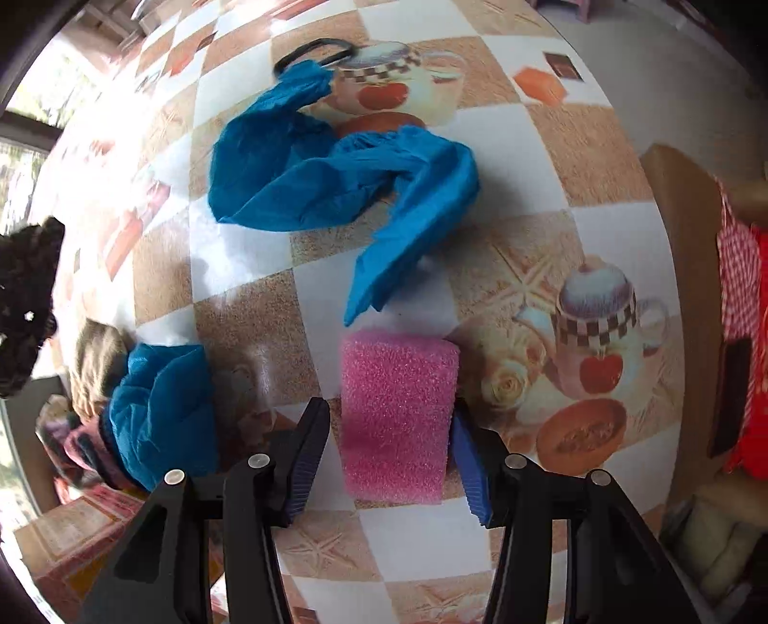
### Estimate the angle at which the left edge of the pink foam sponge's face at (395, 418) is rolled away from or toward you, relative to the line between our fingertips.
Away by 8 degrees.

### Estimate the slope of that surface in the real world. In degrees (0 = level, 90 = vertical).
1 degree.

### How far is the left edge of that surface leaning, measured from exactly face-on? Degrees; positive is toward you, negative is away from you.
-6

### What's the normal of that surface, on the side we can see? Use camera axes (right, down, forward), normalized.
x=-0.14, y=0.01, z=-0.99

